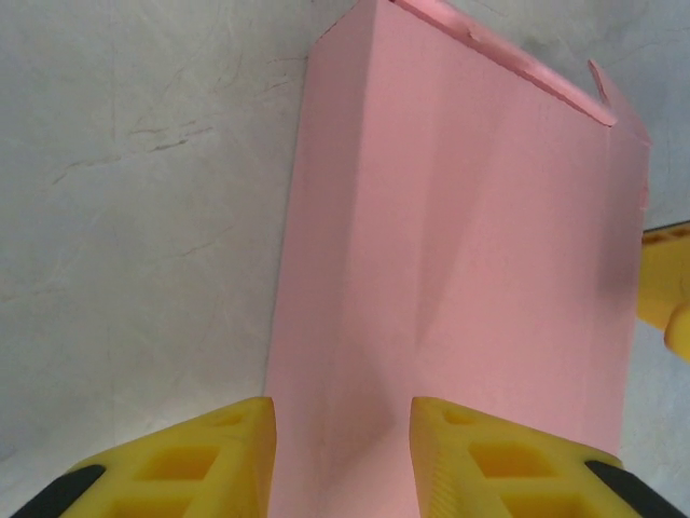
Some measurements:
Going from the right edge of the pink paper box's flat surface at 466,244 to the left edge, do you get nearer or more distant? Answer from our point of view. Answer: nearer
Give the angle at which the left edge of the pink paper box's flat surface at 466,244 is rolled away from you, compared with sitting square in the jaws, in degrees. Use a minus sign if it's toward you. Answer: -33
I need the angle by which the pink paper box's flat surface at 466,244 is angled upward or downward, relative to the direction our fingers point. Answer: 23 deg up
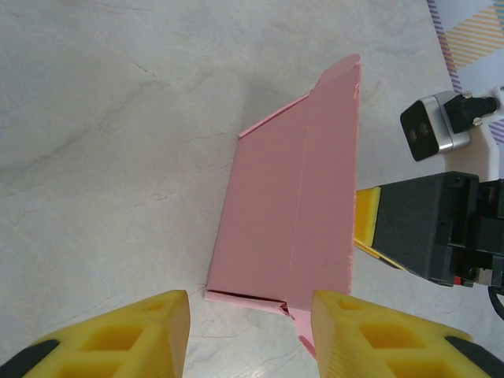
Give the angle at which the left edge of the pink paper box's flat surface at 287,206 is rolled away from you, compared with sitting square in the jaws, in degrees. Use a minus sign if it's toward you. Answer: 54
